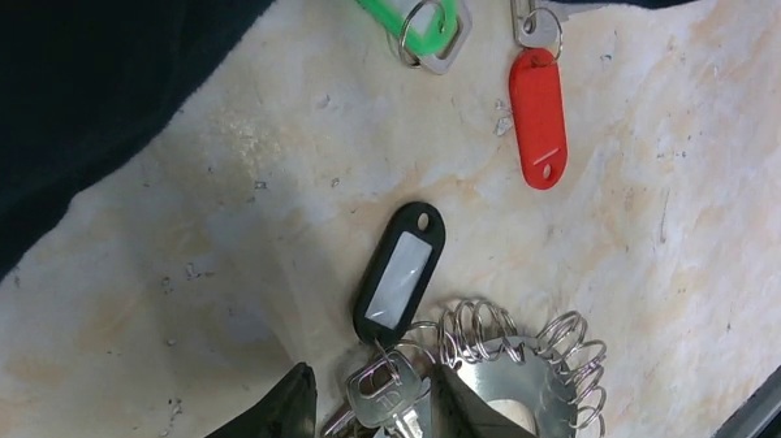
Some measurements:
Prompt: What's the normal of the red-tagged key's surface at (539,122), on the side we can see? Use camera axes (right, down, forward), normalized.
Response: [0.50, 0.20, -0.84]

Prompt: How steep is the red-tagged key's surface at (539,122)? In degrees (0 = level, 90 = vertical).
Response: 6 deg.

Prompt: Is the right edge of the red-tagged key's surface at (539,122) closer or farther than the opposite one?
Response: Farther.

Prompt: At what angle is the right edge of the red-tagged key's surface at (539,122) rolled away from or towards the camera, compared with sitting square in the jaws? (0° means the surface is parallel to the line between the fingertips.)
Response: Away by 29 deg.

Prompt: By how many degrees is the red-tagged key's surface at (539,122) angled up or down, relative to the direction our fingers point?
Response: Up by 26 deg.

